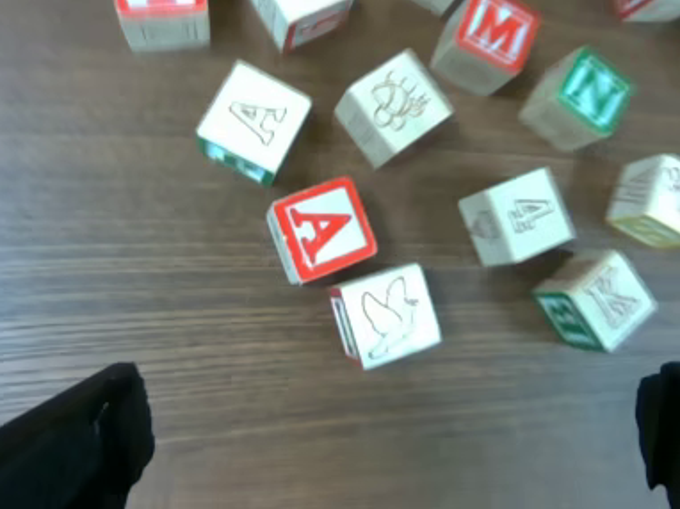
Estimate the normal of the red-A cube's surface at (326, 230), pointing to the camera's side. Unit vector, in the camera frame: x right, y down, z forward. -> x=0.19, y=-0.10, z=-0.98
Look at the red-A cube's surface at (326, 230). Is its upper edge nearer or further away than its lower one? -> Further away
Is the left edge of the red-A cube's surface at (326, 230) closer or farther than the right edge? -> Closer
